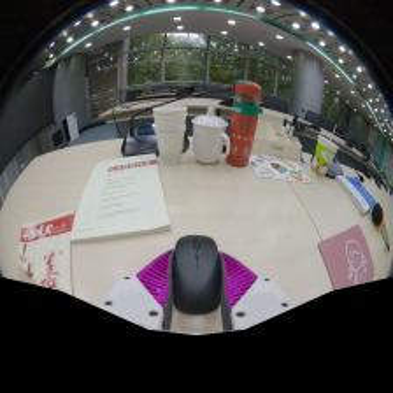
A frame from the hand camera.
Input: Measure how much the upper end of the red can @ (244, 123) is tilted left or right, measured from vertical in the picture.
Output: right by 8°
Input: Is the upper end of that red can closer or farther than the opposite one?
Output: closer
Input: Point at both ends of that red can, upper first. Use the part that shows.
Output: (249, 81) and (236, 166)
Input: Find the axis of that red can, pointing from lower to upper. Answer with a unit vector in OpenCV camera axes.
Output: [0.05, -0.79, -0.61]
